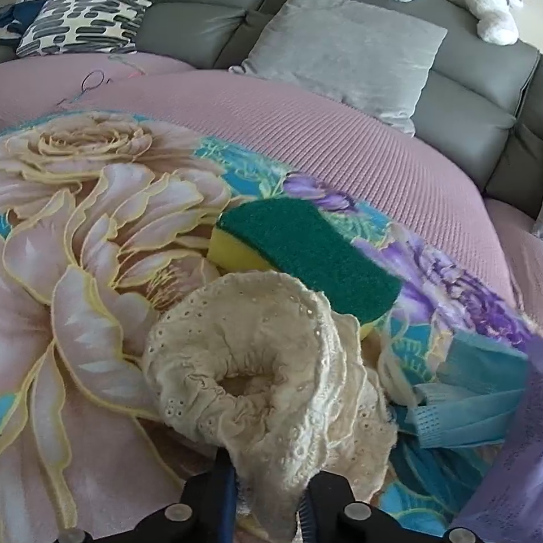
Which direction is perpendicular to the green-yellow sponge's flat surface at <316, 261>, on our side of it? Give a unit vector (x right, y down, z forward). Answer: x=0.27, y=-0.70, z=-0.66
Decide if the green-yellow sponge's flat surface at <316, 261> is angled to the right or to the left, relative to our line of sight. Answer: to the right
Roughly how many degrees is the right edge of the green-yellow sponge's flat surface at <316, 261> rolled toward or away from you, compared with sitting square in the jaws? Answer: away from me by 14 degrees
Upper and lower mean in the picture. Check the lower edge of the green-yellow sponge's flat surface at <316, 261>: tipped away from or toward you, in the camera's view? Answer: toward me
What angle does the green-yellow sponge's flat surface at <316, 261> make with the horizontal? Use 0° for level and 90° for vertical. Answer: 3 degrees
